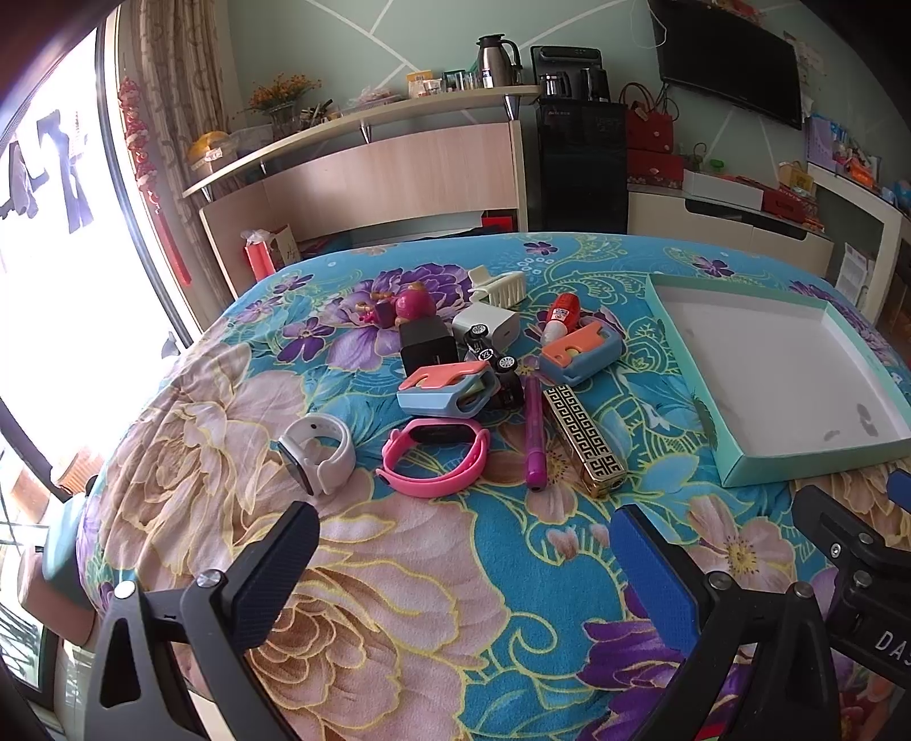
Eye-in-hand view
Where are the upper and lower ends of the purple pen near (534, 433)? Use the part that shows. (531, 376) and (536, 490)
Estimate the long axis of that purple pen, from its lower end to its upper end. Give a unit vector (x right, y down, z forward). x=0.11, y=-0.63, z=0.77
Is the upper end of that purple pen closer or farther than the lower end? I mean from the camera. farther
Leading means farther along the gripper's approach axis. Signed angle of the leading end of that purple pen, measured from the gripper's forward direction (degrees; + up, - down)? 29
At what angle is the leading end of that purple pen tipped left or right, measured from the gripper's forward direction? 7 deg right
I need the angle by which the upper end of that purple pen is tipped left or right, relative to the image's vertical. 3 deg left
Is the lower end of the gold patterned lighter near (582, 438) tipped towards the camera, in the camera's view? yes
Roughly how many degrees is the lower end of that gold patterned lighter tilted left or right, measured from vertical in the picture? 28 deg right
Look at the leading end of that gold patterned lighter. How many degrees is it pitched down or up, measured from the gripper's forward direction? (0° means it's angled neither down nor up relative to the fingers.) 27 deg up
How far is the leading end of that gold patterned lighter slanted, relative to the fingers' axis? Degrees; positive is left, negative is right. 11
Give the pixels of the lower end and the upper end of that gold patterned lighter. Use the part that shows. (611, 493) and (552, 383)
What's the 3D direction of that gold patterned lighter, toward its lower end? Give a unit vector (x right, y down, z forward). x=0.16, y=0.59, z=-0.79
